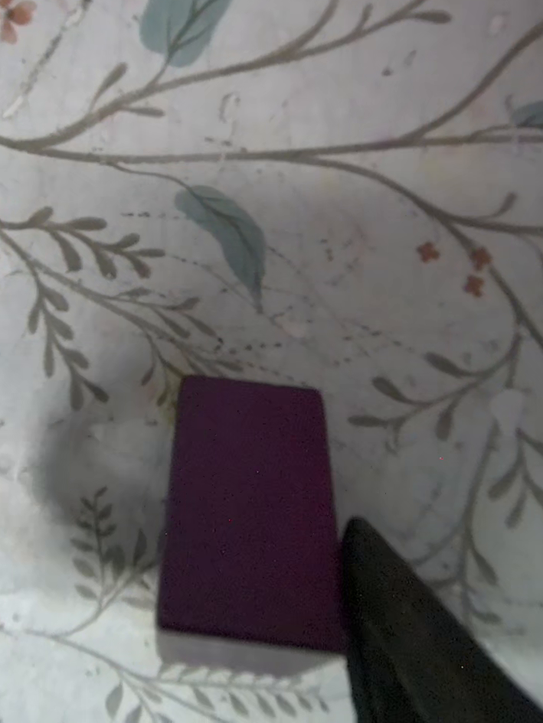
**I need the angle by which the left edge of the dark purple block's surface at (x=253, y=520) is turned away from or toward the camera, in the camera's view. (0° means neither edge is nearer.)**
10° toward.

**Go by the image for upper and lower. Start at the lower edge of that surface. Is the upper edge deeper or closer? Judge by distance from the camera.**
Deeper.

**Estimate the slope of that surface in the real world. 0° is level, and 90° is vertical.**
47°.

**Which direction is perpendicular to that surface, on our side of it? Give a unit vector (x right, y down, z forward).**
x=0.19, y=-0.54, z=-0.82

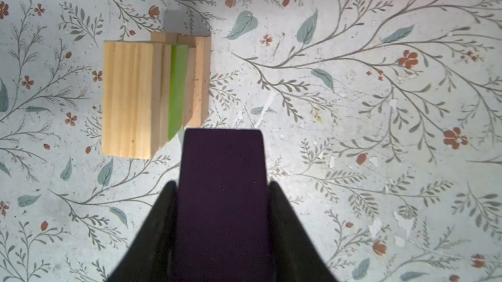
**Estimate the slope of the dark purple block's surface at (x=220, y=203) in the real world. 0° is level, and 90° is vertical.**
39°.

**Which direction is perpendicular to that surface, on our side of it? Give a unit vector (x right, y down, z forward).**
x=0.11, y=-0.30, z=-0.95

